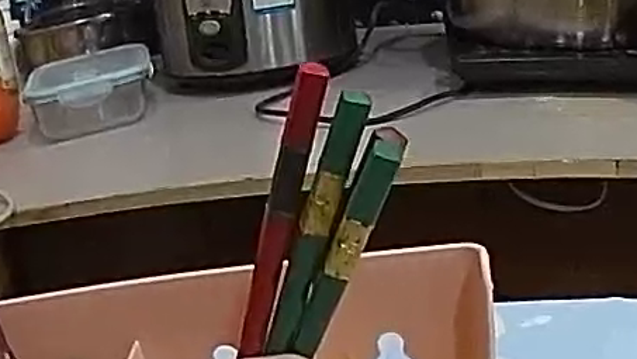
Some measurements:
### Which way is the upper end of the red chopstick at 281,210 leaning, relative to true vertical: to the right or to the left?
Right.

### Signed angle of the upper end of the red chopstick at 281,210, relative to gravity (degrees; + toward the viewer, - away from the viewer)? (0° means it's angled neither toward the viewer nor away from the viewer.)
9

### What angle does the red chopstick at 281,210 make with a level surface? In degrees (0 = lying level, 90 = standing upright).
68°.

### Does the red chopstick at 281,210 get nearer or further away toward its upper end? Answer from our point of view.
Nearer.

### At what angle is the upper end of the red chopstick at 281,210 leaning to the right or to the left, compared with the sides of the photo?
13° right.

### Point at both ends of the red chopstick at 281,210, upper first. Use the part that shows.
315,63 and 249,358

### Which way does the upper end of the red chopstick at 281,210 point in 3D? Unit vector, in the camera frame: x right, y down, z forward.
x=0.21, y=-0.88, z=-0.43

